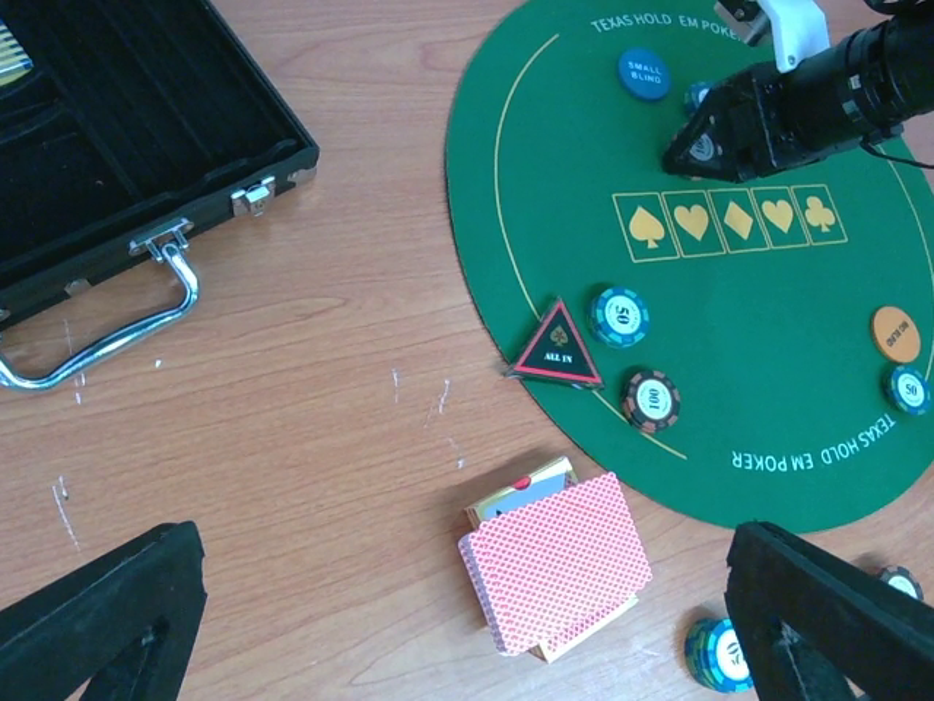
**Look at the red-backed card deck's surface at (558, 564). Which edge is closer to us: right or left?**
left

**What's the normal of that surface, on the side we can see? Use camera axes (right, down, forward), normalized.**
x=0.29, y=-0.26, z=-0.92

